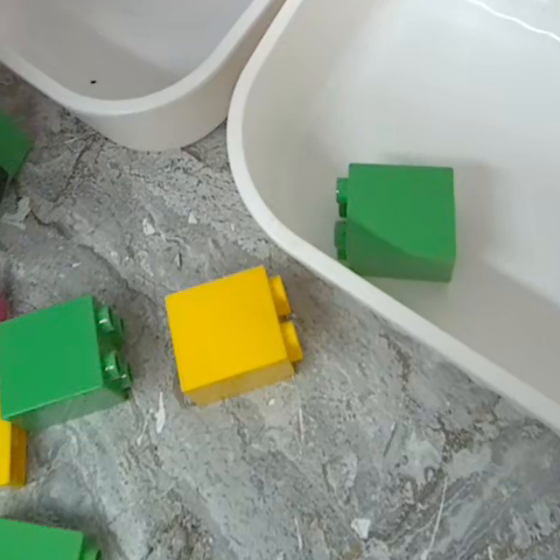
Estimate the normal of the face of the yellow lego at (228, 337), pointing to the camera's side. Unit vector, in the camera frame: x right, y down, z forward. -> (-0.12, -0.25, -0.96)
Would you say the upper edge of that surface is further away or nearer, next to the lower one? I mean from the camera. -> further away
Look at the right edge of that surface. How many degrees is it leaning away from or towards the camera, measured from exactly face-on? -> towards by 10°
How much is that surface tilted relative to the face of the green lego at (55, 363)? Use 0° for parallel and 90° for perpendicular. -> 1°
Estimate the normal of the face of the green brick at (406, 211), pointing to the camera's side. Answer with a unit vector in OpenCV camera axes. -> (-0.11, -0.22, -0.97)
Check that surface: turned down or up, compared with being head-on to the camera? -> up
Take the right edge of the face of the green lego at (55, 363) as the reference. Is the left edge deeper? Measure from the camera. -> yep
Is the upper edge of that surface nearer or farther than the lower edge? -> farther
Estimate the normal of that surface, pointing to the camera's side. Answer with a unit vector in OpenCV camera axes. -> (-0.14, -0.26, -0.96)
